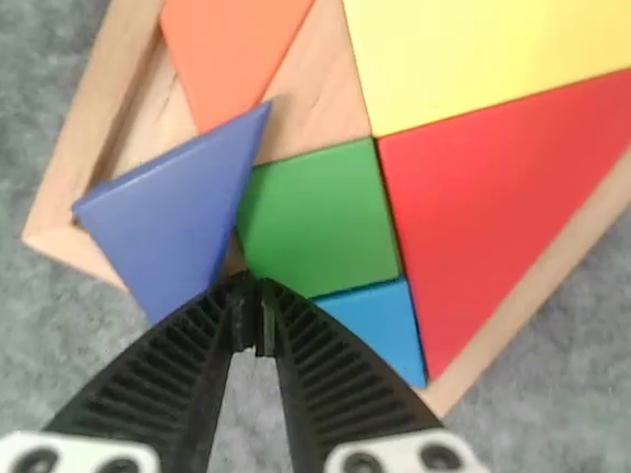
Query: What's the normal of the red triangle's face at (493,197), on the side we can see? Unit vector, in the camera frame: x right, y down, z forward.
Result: x=0.08, y=0.40, z=-0.91
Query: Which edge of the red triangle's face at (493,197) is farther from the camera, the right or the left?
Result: the right edge
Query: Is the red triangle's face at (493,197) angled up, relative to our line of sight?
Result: nope
